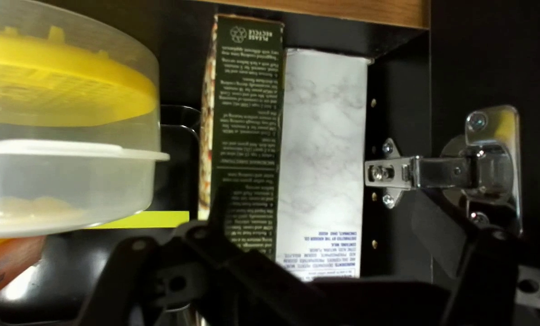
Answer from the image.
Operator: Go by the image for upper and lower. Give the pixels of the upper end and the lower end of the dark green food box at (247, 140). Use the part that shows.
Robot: (245, 14) and (248, 260)
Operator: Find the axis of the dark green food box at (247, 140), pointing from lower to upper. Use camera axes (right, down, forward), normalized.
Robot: (-0.01, -1.00, 0.01)
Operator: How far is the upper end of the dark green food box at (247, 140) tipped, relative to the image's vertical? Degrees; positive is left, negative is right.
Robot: 1
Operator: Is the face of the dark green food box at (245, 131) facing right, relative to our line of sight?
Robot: Yes
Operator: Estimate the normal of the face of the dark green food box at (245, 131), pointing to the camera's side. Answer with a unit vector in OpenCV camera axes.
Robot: (0.24, -0.01, -0.97)
